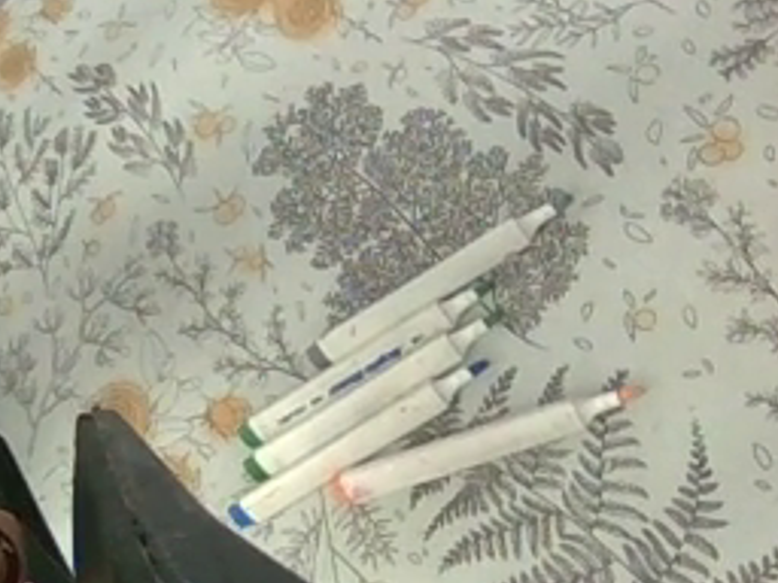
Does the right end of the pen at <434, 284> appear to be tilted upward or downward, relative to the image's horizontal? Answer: Upward
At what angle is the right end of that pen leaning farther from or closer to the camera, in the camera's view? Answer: Closer to the camera by 7°
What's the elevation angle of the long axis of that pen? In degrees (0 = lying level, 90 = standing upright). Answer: 2°
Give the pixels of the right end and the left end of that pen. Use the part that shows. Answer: <559, 208> and <315, 356>
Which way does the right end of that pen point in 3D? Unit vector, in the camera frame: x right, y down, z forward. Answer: [0.83, -0.53, -0.15]
